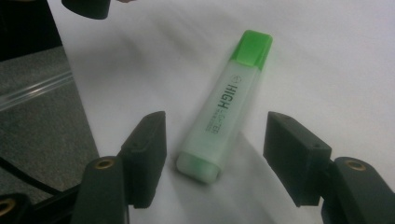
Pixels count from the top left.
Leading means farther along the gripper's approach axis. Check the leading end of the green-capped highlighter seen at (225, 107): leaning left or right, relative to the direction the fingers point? Right.
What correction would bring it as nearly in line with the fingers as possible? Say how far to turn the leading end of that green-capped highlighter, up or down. Turn it down by 38°.
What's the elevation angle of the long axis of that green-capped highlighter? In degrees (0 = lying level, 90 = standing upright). 1°.
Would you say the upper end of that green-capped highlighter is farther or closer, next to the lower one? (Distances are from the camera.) Farther.
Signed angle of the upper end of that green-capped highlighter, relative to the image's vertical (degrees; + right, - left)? 24
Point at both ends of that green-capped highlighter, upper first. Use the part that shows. (260, 31) and (193, 178)
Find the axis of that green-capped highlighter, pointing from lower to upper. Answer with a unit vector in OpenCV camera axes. x=0.41, y=-0.75, z=0.52
